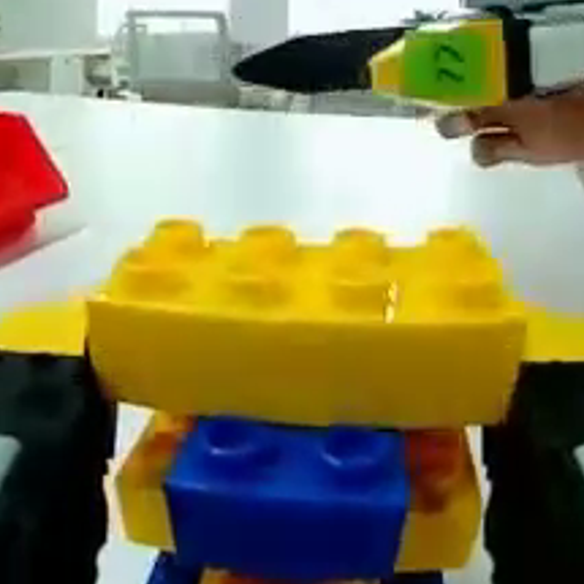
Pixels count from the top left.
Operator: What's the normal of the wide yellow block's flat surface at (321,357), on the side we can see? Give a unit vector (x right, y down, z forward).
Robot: [-0.09, 0.43, -0.90]
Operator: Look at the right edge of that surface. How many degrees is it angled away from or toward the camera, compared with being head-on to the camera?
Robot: Toward by 3°
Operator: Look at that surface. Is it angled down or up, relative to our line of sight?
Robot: Down
